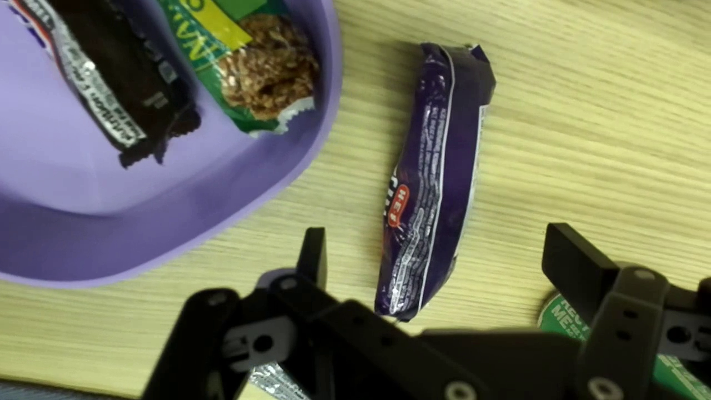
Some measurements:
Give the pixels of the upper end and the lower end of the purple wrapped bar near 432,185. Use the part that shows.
463,42 and 402,321
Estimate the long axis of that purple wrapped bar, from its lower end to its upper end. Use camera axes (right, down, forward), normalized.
[0.11, -0.88, -0.47]
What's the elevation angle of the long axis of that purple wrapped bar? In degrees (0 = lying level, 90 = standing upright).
1 degree
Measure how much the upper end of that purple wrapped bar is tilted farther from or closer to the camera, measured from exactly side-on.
closer by 27 degrees
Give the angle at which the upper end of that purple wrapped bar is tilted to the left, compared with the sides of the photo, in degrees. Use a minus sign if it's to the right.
-12
